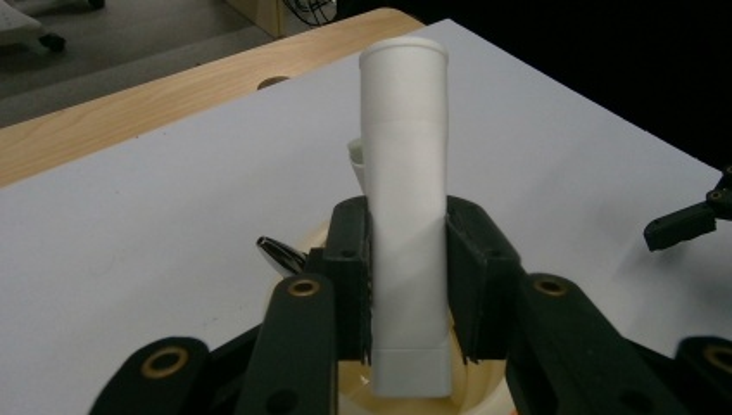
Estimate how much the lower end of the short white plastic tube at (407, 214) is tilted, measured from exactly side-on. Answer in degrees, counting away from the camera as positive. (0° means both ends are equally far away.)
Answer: -6
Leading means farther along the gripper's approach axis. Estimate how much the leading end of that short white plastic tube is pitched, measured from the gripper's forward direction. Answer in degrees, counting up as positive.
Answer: 65
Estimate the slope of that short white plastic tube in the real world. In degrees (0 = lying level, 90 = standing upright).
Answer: 32°
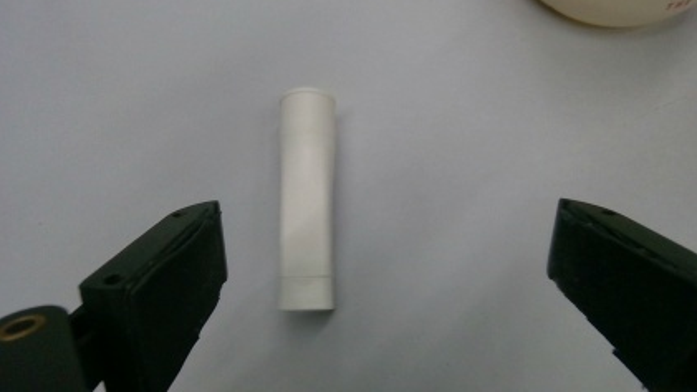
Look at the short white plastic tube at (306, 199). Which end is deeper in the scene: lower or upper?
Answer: upper
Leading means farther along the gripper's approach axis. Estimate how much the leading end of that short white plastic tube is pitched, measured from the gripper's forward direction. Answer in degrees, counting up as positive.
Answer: 55
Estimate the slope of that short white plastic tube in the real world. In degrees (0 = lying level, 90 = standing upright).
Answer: 2°
